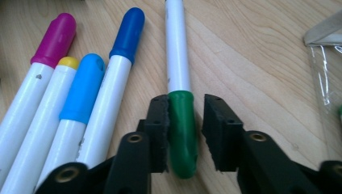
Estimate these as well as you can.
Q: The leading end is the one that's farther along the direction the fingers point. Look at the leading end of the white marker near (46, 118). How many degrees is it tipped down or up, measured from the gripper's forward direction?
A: 50 degrees up
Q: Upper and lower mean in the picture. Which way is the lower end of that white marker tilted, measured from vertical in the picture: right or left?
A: left
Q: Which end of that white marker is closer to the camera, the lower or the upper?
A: lower
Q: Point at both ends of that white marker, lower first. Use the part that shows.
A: (17, 193) and (70, 56)
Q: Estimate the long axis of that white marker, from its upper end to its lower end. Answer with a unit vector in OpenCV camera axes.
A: x=-0.10, y=0.92, z=-0.38
